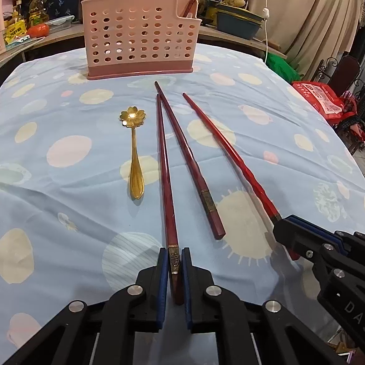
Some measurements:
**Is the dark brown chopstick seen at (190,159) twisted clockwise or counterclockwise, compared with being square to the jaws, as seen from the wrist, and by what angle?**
CCW by 20°

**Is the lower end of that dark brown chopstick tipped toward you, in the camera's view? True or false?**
true

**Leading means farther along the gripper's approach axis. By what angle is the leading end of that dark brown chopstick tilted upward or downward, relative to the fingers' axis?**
up by 46°

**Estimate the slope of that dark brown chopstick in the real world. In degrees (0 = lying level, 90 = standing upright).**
1°

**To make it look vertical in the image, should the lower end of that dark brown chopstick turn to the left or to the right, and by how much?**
turn it left by 23°

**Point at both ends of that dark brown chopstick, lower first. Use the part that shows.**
(221,238) and (155,81)

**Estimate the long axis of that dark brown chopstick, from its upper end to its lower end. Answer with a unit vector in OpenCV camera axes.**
x=0.28, y=0.80, z=-0.54

